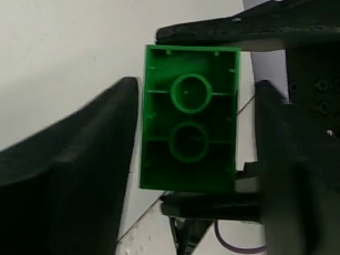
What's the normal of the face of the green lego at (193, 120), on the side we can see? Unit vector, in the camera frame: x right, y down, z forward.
(-0.11, 0.00, -0.99)

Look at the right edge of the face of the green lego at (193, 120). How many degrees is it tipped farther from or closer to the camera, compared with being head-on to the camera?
3° closer to the camera

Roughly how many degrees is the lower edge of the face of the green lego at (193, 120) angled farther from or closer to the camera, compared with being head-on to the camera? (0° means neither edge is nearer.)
1° closer to the camera

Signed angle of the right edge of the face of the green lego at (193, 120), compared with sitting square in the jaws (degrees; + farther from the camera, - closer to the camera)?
-1

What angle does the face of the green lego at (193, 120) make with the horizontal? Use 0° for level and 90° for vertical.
62°

